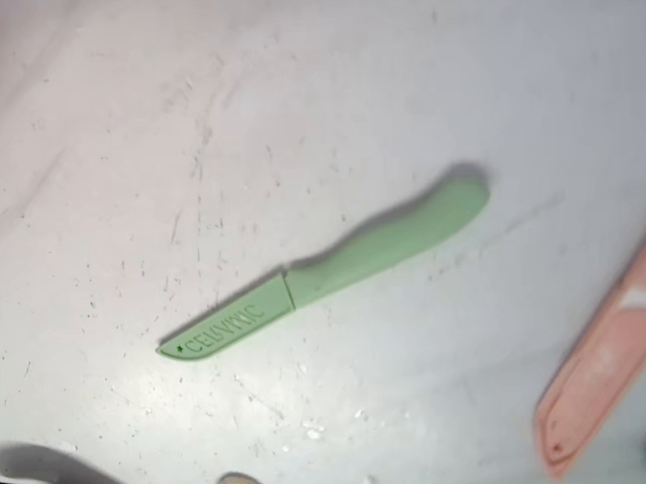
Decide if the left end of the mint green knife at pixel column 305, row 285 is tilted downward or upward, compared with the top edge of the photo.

Downward.

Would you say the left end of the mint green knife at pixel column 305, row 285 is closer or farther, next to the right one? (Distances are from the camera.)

Farther.

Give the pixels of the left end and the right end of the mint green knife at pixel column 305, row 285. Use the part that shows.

column 161, row 358 and column 490, row 191

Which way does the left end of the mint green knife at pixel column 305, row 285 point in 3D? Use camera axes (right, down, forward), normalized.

[-0.87, 0.48, 0.10]

